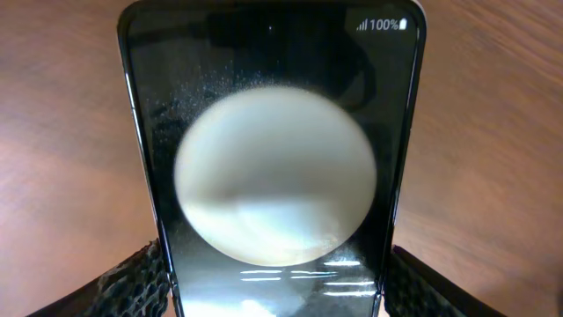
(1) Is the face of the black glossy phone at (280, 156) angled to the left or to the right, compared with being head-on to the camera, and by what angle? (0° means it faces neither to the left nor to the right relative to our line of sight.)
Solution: 1 deg to the left
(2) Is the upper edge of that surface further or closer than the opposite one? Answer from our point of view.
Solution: closer
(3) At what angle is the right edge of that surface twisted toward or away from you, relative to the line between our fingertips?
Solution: 0 deg
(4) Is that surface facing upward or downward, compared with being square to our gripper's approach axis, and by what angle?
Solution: 6 deg upward
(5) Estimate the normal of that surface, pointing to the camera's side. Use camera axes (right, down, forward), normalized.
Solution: (-0.01, 0.34, -0.94)
